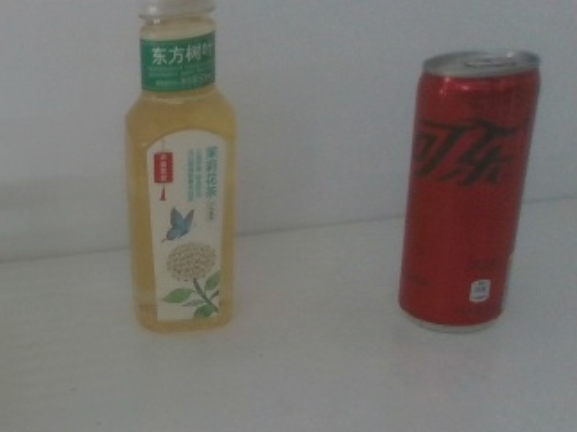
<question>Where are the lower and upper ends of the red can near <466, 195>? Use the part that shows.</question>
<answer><445, 330> and <488, 51></answer>
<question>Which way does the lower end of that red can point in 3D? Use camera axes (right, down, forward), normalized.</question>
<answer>x=-0.01, y=0.89, z=0.45</answer>
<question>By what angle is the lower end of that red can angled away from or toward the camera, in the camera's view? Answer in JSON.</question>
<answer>{"direction": "away", "degrees": 26}</answer>
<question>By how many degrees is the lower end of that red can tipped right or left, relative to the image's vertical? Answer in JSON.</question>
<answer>{"direction": "left", "degrees": 9}</answer>
